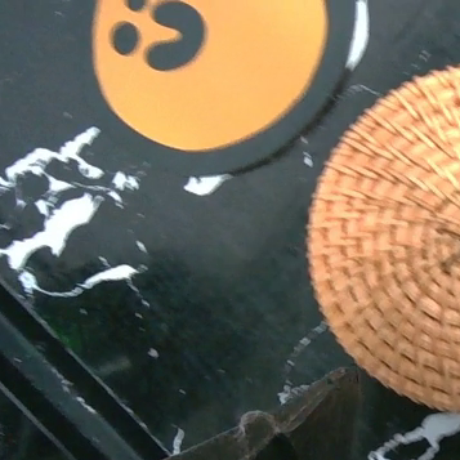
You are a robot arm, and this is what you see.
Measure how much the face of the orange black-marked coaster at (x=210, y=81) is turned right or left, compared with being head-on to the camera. Left by 32°.
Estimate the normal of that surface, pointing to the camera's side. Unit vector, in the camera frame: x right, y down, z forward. (-0.51, -0.01, -0.86)
